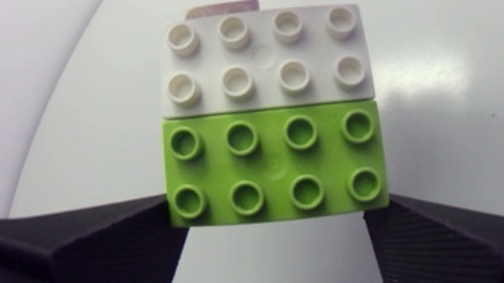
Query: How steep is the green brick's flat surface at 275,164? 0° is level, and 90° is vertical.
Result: 31°
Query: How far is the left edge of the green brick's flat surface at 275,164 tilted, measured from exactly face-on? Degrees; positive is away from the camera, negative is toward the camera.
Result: 2
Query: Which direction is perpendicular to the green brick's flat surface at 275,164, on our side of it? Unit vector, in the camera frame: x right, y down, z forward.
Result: [-0.10, -0.10, -0.99]
